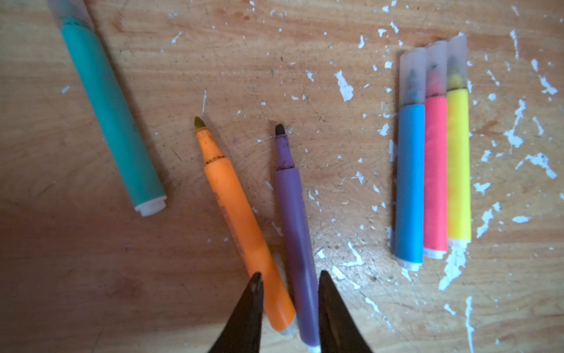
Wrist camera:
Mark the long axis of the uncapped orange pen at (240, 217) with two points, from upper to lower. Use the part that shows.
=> (195, 117) and (290, 327)
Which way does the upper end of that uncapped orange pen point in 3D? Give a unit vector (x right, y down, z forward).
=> [-0.44, -0.90, -0.02]
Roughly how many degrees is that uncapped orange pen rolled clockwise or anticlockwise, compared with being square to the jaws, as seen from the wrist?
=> 28 degrees anticlockwise
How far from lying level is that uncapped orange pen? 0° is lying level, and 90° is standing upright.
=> 1 degree
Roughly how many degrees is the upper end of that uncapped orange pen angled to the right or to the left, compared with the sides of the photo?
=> 24 degrees left
